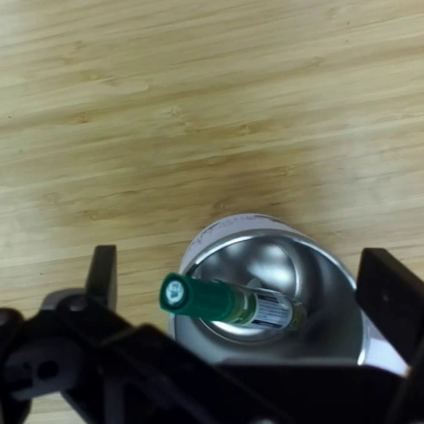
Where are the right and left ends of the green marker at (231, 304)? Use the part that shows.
(306, 318) and (160, 291)
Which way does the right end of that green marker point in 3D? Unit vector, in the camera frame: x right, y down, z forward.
x=0.55, y=0.25, z=0.80
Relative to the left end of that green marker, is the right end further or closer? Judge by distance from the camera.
further
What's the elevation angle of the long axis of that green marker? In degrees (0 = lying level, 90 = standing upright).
51°
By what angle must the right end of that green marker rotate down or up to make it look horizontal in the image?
turn it up by 10°
